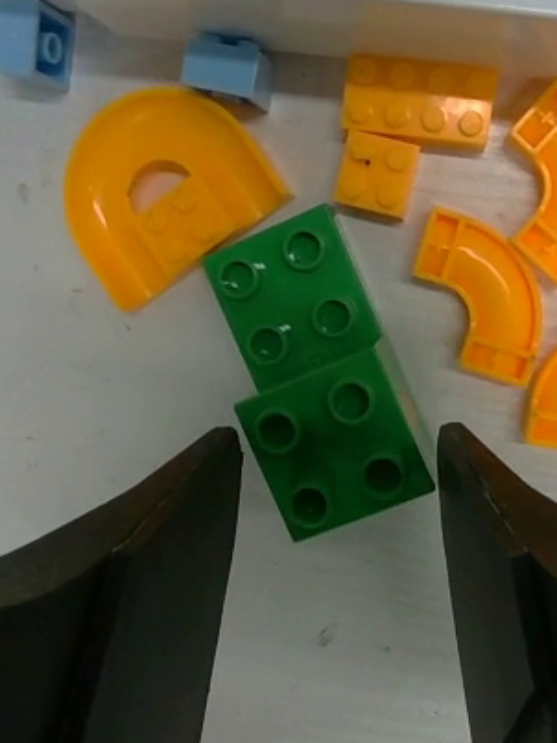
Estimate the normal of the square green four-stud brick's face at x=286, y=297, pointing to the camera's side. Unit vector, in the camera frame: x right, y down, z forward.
x=-0.21, y=0.08, z=-0.97
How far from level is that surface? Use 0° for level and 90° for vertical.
5 degrees
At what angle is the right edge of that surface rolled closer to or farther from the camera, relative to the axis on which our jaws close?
closer by 5 degrees
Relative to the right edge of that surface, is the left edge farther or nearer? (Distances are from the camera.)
farther
